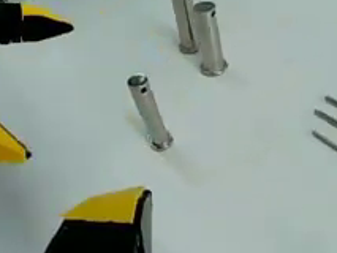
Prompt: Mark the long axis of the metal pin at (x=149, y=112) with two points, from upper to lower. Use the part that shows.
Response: (x=135, y=74) and (x=164, y=149)

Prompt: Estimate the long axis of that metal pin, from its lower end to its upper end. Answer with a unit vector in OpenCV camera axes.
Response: [-0.22, -0.66, -0.72]

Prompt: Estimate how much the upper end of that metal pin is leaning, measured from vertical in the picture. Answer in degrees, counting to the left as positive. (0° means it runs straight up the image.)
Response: 21

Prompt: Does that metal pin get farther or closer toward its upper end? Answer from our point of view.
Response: Closer

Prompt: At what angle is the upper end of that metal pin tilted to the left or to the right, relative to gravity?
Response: 0 degrees

